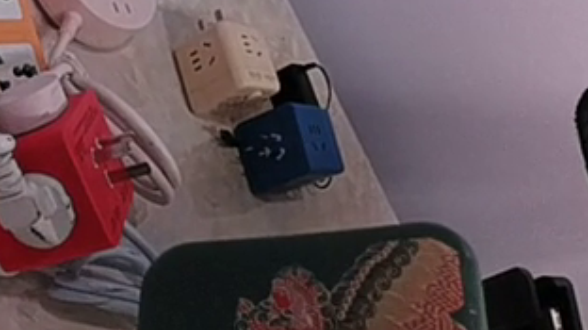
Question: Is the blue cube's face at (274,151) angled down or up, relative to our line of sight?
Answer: Down.

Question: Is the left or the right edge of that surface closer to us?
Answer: The right edge.

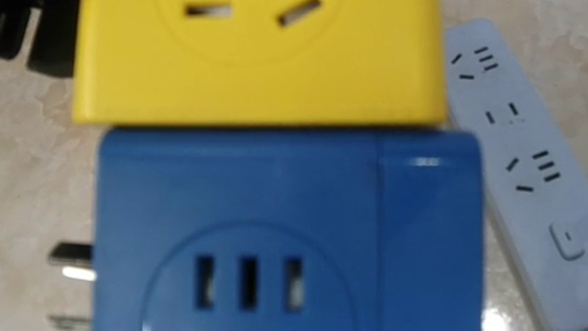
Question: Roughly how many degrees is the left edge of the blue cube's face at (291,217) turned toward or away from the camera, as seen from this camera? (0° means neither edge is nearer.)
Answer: Away from the camera by 1 degree.

